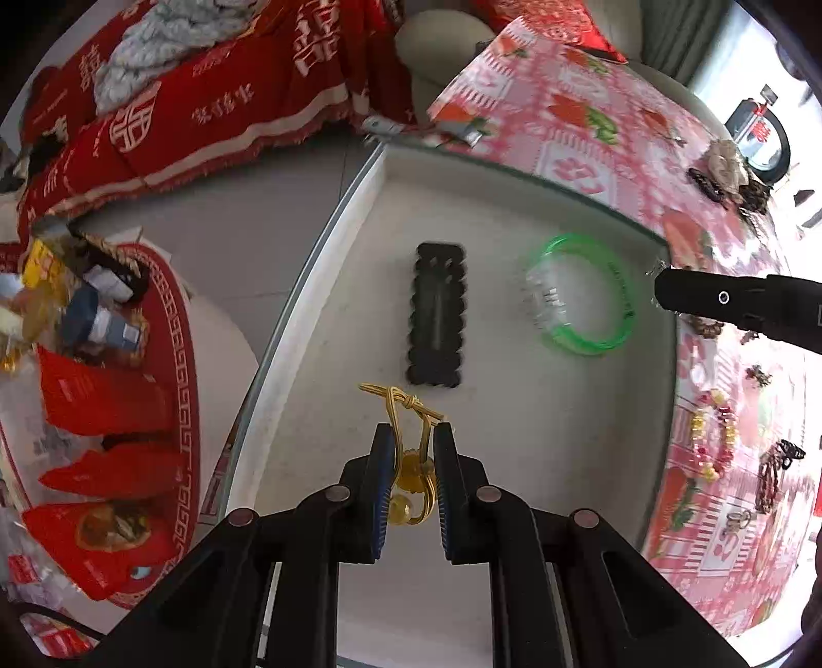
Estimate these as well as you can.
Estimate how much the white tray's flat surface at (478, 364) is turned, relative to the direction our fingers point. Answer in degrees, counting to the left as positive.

1

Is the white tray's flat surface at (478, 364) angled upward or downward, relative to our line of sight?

up

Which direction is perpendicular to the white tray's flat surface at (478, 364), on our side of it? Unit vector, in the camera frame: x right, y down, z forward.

x=-0.01, y=-0.31, z=-0.95

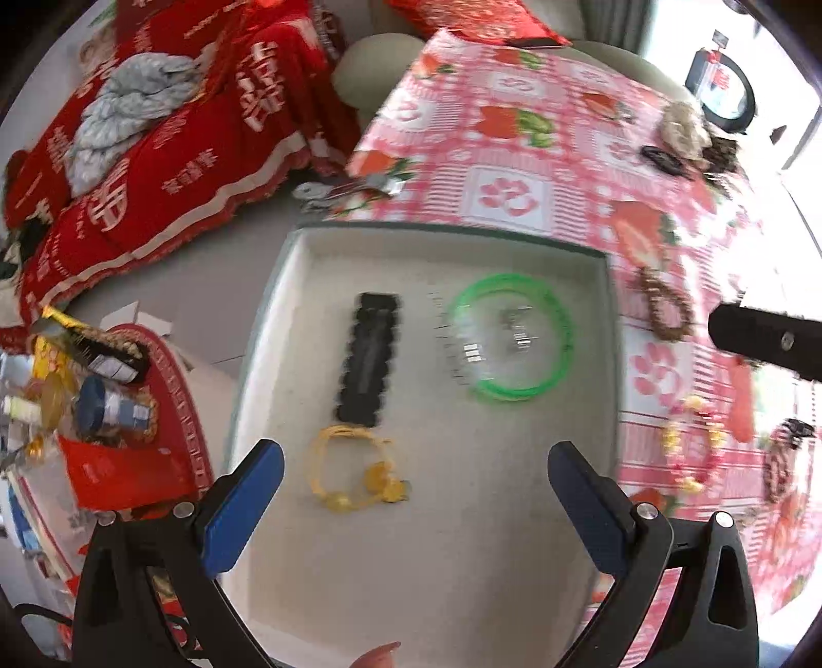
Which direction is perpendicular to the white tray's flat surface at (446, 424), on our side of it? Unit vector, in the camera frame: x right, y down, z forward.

x=-0.11, y=-0.35, z=-0.93

